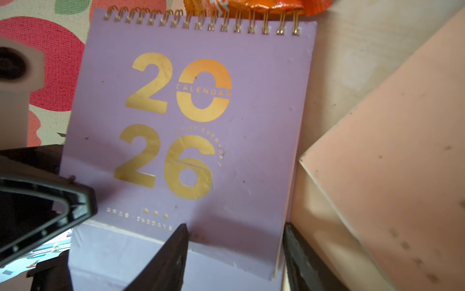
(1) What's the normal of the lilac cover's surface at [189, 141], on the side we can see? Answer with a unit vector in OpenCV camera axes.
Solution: [-0.19, -0.01, -0.98]
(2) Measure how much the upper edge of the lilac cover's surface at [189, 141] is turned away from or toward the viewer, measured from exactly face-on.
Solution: away from the viewer by 2 degrees
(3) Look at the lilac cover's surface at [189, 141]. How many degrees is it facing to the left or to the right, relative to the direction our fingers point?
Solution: to the left by 11 degrees
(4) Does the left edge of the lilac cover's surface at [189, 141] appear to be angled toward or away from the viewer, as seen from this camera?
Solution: away from the viewer
